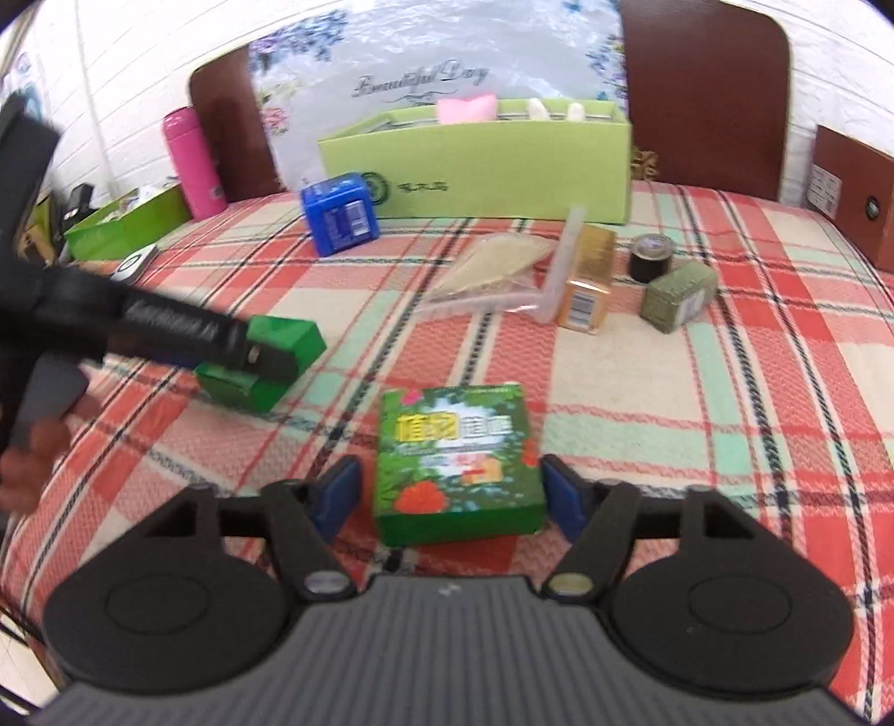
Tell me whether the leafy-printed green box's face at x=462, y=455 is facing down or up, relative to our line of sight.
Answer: Up.
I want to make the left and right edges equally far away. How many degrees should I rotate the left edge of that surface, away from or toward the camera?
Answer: Turn it toward the camera by 1°.
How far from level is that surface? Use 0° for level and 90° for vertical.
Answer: 5°.
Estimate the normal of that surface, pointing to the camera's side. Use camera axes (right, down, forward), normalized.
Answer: x=-0.05, y=-0.77, z=-0.64
